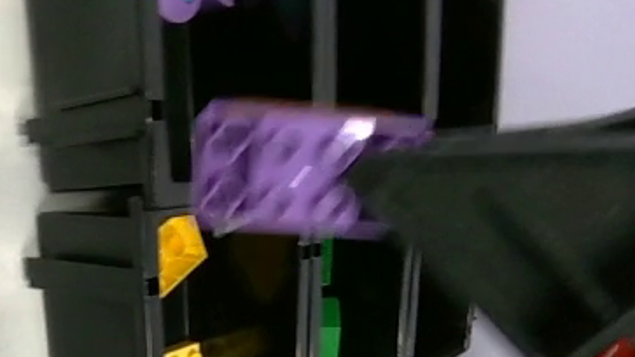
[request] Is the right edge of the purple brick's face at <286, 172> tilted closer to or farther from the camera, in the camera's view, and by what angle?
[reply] farther by 3 deg
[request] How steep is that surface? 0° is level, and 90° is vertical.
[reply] 53 deg
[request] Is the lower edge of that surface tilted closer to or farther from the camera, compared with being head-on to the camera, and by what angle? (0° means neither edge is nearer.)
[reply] farther by 8 deg
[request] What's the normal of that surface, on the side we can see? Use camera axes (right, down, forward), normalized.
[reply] x=0.09, y=0.15, z=-0.98
